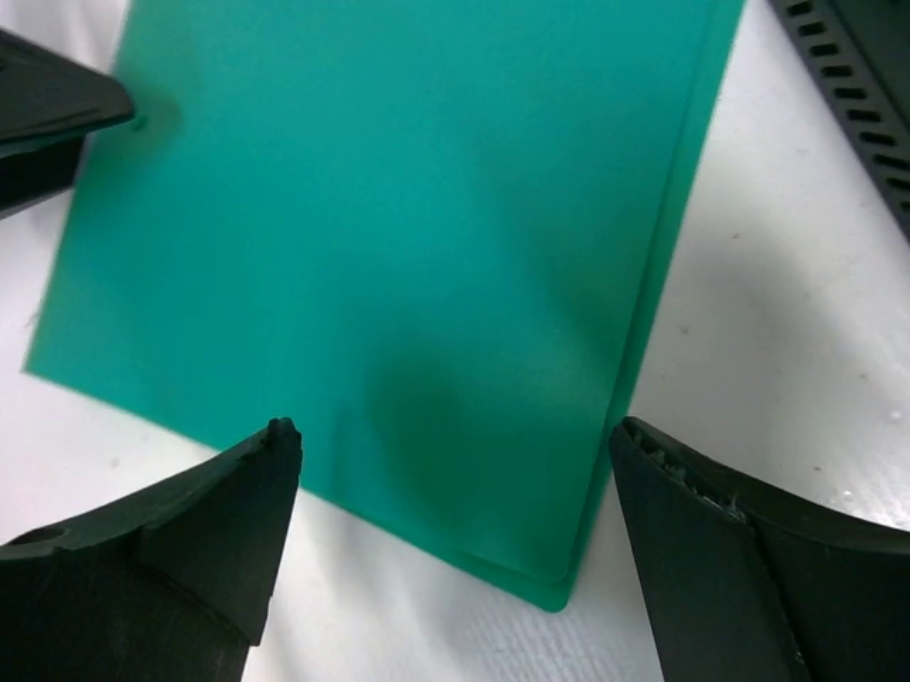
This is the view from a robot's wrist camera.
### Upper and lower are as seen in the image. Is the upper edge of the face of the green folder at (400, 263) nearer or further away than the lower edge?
further away

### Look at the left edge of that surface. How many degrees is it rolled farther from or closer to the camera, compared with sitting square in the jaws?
farther by 21°

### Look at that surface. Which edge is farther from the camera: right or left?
left

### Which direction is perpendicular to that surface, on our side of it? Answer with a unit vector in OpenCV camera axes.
x=-0.37, y=-0.10, z=-0.92

